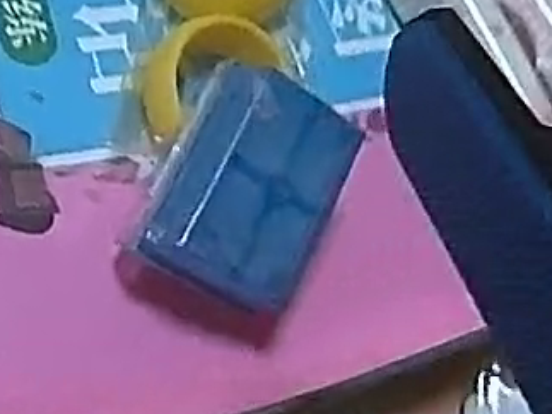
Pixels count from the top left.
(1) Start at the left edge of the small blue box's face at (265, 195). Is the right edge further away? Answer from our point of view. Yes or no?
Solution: yes
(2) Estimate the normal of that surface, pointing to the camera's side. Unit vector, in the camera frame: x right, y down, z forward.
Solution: [0.57, 0.01, -0.82]
